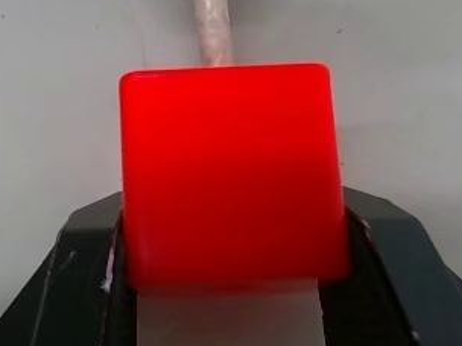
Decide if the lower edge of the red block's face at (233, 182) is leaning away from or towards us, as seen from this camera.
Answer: Towards
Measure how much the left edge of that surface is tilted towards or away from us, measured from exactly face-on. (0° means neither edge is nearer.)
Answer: Towards by 3°
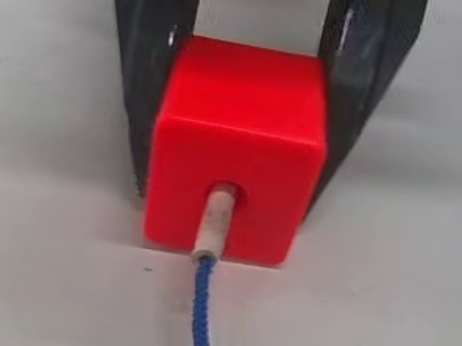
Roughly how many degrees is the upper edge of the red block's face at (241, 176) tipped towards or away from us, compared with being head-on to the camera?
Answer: Towards by 36°
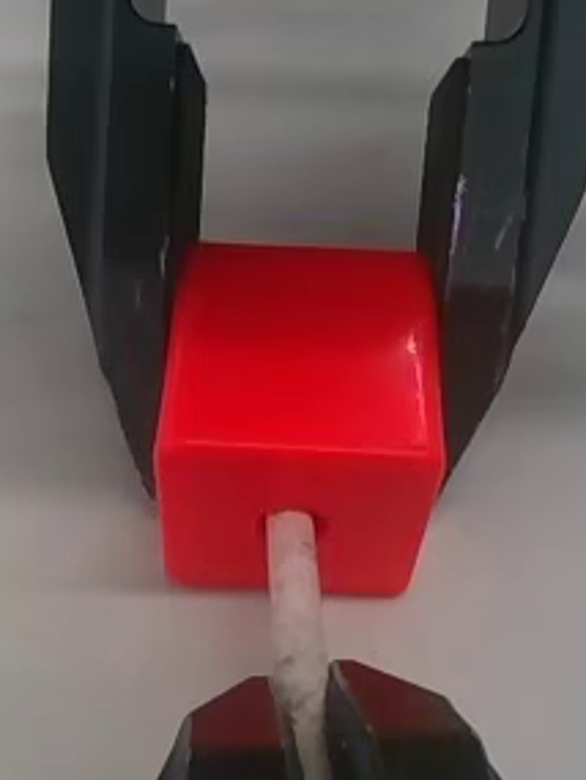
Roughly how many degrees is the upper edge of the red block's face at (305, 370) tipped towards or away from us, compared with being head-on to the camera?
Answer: Away by 42°
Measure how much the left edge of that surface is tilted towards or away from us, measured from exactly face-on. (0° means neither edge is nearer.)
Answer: Towards by 5°
